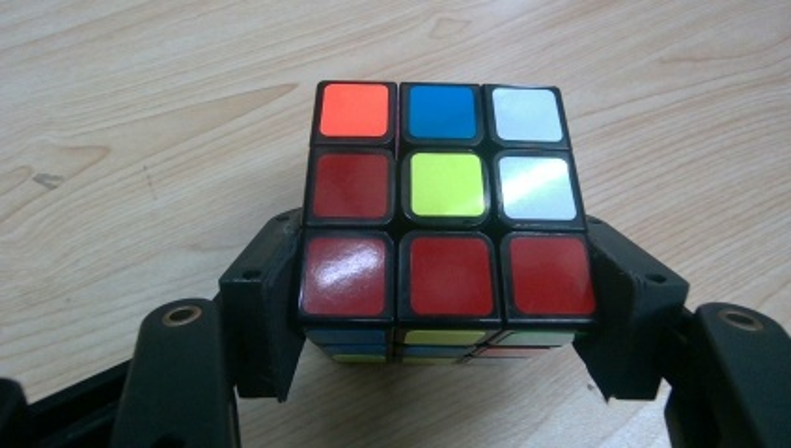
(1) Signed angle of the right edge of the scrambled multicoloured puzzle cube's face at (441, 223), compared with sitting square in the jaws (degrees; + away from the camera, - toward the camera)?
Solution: 1
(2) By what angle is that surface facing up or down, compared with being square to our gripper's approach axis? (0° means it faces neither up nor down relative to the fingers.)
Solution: Up by 40 deg.
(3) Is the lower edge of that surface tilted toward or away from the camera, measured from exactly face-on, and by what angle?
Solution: Toward the camera by 23 deg.
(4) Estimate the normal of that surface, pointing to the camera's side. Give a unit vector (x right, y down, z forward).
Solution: [0.02, -0.39, -0.92]
